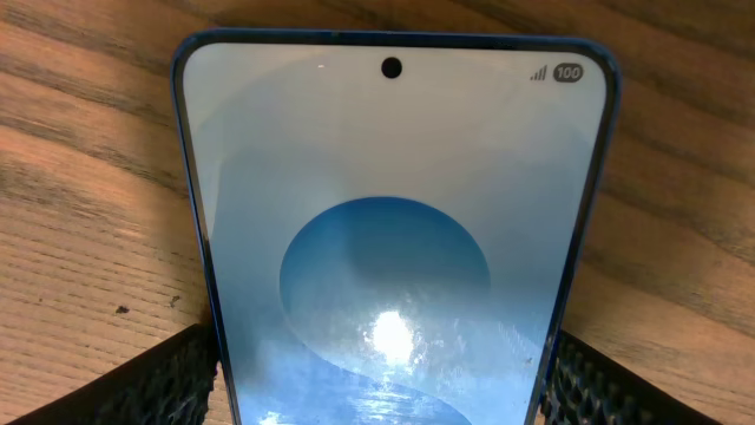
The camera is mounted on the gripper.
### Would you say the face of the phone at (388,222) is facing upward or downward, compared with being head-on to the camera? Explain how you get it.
Normal (right, down, forward): x=-0.05, y=0.41, z=-0.91
Result: Down.

